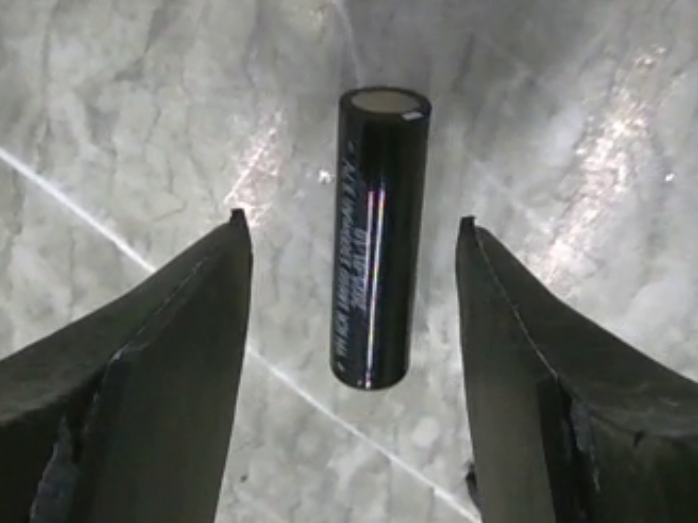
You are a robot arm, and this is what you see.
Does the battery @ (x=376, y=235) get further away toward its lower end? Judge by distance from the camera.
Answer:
Yes.
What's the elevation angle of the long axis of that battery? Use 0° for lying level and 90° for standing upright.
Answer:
1 degree.
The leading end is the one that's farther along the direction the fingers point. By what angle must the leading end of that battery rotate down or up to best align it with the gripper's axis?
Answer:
Turn it 63 degrees down.
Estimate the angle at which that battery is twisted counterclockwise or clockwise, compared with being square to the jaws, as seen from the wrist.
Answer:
3 degrees clockwise.
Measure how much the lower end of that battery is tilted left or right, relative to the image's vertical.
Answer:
3 degrees left.
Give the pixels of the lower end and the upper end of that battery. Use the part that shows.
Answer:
(x=369, y=390) and (x=384, y=87)
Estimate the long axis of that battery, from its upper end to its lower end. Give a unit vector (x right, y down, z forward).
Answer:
(-0.03, 0.85, 0.52)
